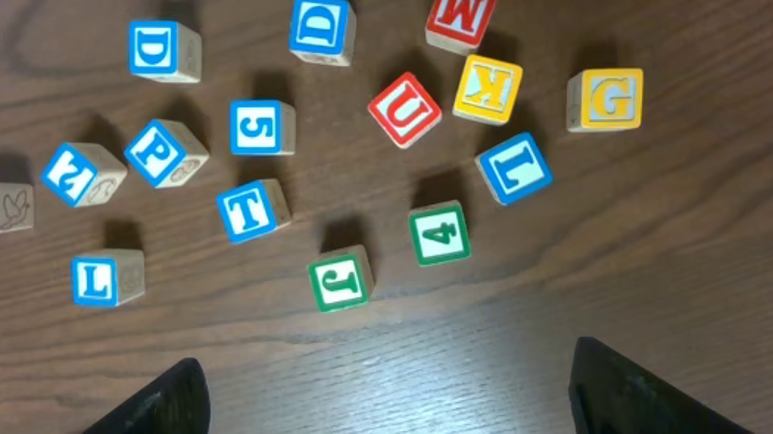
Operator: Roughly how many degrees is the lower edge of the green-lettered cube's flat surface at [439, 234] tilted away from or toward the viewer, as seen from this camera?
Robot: 7 deg away
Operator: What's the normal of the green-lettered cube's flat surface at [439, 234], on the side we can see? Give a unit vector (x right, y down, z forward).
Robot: x=-0.11, y=0.09, z=-0.99
